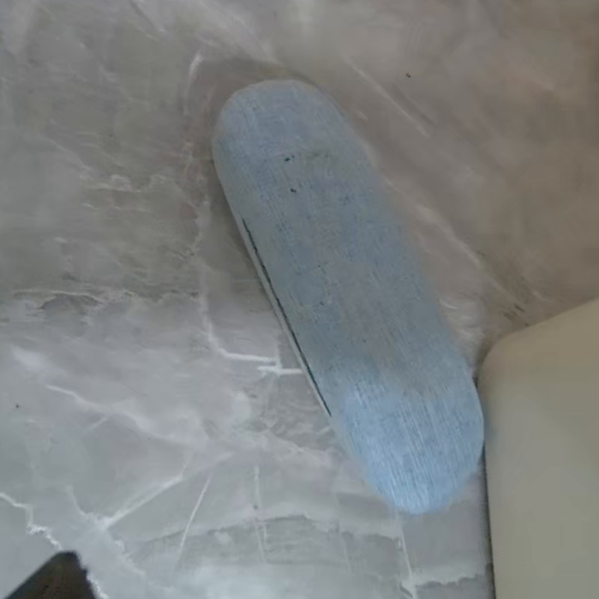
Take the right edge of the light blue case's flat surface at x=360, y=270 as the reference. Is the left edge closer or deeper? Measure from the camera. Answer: Closer
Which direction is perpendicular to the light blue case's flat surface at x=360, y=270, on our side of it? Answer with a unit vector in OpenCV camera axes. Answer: x=0.34, y=-0.25, z=-0.90
